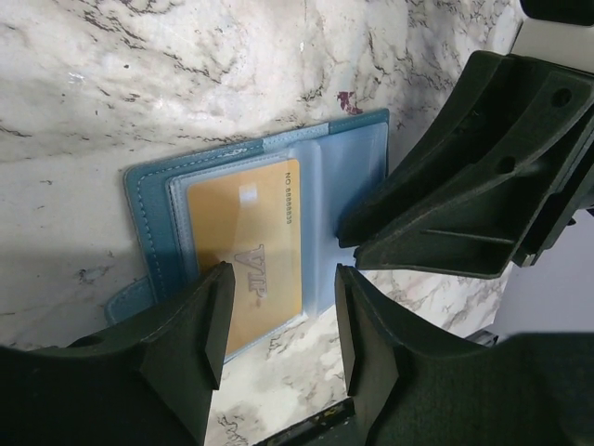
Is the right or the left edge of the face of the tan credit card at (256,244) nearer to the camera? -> The left edge.
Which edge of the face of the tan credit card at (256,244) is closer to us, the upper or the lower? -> The upper edge.
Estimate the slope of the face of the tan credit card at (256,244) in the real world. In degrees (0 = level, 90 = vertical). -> 3°.
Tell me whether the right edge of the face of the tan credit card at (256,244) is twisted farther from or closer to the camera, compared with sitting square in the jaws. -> Farther from the camera.
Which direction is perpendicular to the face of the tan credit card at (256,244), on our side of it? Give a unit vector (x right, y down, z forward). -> [0.67, 0.26, -0.69]
